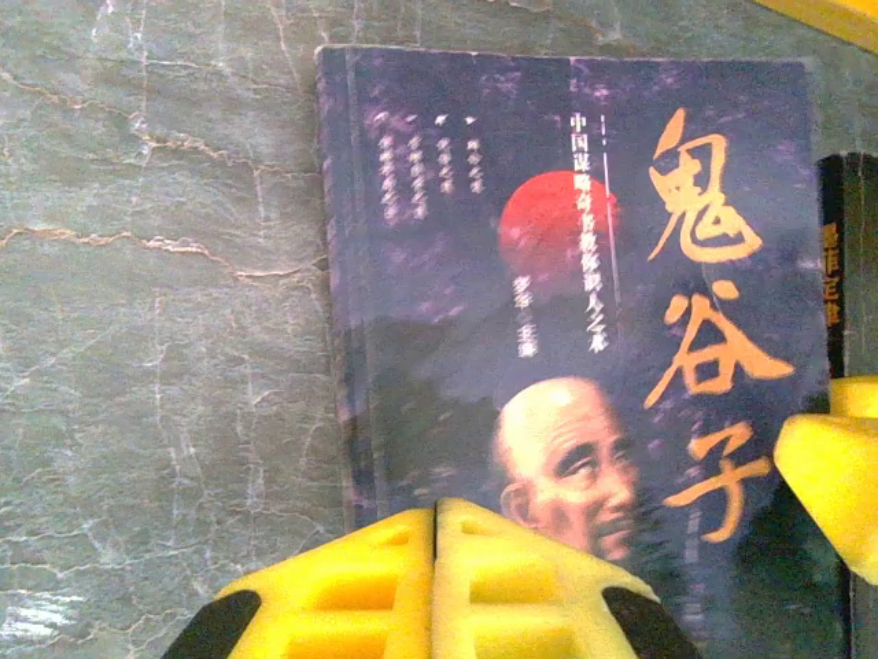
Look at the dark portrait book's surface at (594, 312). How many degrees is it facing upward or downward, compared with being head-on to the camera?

upward by 5°

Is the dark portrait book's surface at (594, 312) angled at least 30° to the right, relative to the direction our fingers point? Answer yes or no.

no

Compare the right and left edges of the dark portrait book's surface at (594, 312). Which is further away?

the right edge

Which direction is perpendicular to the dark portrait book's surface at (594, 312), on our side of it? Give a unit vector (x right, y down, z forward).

x=0.23, y=-0.04, z=-0.97

